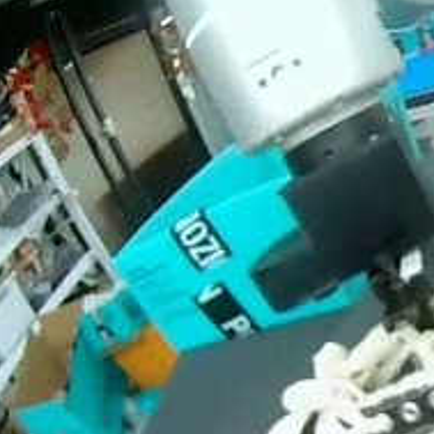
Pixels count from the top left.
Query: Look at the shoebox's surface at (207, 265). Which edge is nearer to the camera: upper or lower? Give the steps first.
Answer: Normal (right, down, forward): [-0.46, 0.48, -0.75]
Result: upper
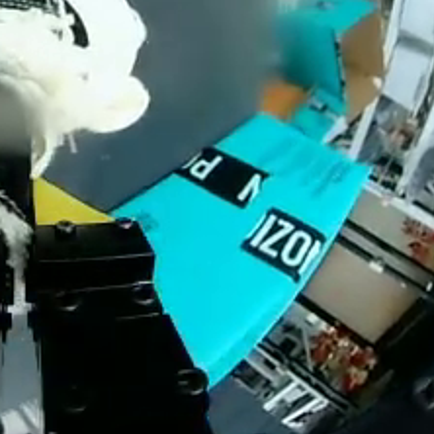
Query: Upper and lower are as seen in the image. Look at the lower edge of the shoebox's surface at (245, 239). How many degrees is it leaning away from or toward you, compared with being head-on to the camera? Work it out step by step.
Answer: Normal (right, down, forward): [0.19, -0.66, -0.73]
Result: 39° toward
